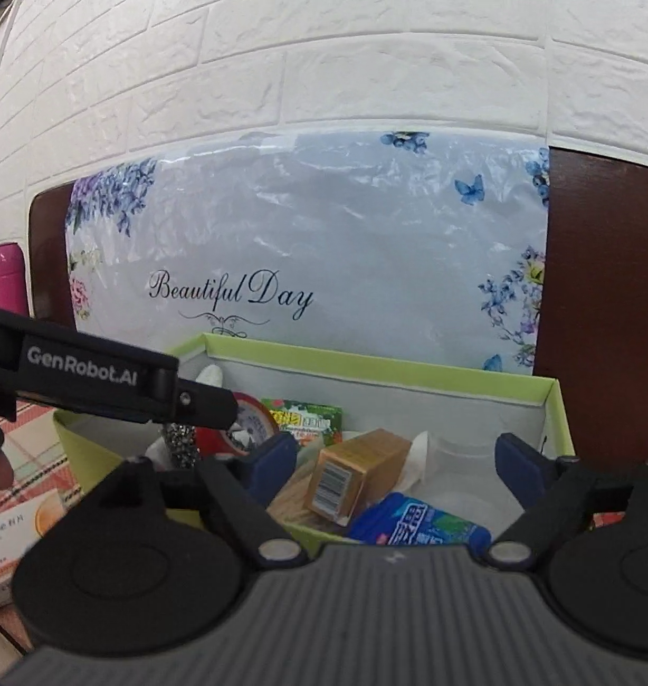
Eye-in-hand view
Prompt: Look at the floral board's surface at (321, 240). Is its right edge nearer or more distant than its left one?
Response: nearer

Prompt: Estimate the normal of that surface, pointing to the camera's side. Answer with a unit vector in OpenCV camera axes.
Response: [-0.39, 0.27, -0.88]

